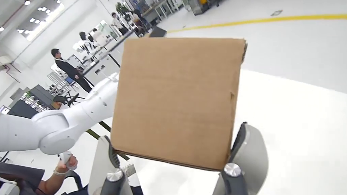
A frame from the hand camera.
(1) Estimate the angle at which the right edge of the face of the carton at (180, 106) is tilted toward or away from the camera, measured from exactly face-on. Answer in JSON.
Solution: {"direction": "toward", "degrees": 9}
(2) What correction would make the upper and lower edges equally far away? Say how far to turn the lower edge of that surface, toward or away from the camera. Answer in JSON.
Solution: {"turn": "away", "degrees": 10}
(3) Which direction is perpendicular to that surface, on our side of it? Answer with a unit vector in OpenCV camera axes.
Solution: (-0.20, -0.22, -0.96)
